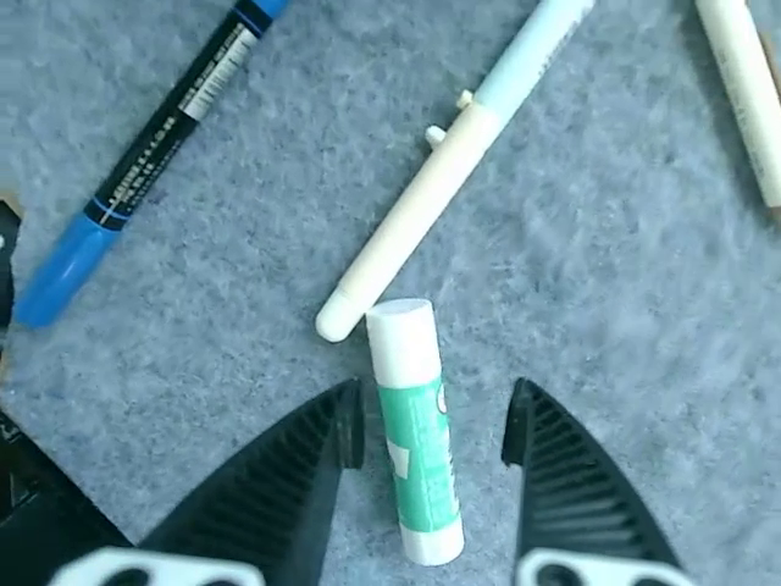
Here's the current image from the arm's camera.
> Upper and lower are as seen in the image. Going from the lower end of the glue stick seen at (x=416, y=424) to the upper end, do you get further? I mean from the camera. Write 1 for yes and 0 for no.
0
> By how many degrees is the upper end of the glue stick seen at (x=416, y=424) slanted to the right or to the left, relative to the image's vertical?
9 deg left.
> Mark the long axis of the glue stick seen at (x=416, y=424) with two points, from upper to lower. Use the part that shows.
(x=397, y=299) and (x=438, y=565)
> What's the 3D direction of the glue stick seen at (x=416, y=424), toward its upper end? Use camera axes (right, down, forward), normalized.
[-0.15, -0.97, -0.20]
